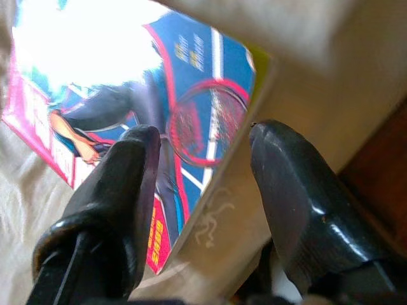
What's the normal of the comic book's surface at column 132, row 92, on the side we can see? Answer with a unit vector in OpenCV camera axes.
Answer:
(-0.46, 0.18, -0.87)
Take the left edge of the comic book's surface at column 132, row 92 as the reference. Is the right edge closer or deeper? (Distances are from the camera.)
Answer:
Closer.
